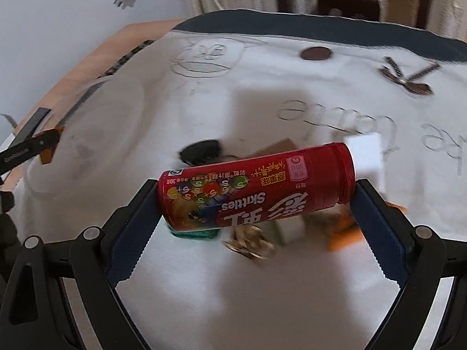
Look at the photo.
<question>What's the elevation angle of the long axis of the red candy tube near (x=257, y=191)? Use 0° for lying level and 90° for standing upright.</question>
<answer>4°.</answer>
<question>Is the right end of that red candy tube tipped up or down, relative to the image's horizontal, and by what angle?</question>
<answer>11° up.</answer>
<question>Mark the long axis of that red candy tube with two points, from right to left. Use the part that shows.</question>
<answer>(x=354, y=168) and (x=159, y=205)</answer>
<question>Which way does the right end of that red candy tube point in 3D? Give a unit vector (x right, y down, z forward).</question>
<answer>[0.98, -0.18, -0.09]</answer>
